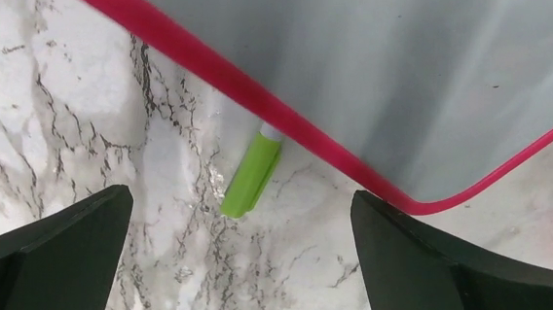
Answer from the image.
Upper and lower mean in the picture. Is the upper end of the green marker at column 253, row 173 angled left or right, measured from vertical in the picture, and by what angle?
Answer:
25° right
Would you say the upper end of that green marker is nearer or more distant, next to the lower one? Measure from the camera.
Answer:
nearer
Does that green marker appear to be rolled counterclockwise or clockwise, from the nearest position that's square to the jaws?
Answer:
clockwise
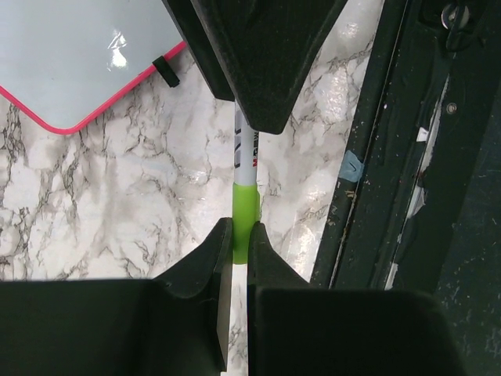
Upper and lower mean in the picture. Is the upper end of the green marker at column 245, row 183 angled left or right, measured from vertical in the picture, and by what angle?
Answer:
2° right
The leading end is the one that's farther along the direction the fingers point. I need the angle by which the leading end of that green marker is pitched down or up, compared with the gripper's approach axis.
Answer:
63° up
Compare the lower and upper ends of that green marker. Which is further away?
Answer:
lower
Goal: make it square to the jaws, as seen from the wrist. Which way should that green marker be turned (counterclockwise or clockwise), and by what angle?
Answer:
turn it 3° counterclockwise
